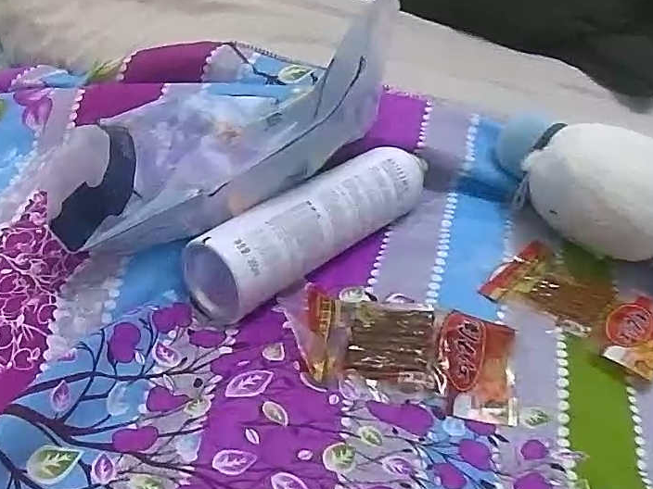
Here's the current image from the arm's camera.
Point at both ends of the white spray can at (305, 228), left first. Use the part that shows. (190, 297) and (425, 164)
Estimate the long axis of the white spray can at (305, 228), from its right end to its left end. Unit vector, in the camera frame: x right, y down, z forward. x=-0.66, y=0.39, z=-0.64
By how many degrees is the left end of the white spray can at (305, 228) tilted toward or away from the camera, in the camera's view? 41 deg toward
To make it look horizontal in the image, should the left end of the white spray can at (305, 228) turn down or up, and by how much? turn it 29 deg up
